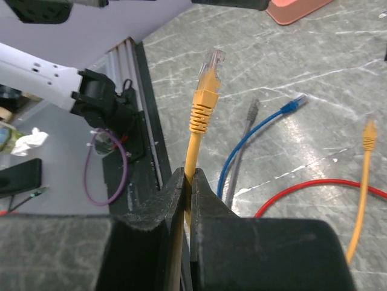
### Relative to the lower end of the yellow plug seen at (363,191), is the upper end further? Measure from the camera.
yep

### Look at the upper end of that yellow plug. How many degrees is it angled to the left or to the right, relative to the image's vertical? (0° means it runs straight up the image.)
8 degrees right

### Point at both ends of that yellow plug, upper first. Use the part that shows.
(372,119) and (352,265)

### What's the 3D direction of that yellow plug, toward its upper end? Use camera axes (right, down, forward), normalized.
(0.31, -0.92, 0.24)

